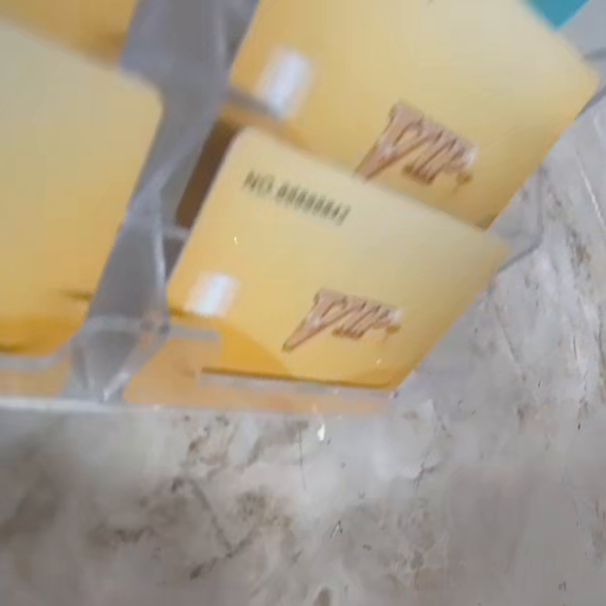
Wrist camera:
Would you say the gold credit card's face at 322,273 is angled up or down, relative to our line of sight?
Down.
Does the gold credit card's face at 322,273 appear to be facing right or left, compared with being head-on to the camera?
Right.
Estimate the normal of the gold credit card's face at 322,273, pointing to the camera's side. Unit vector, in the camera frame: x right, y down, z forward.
[0.45, 0.67, -0.59]
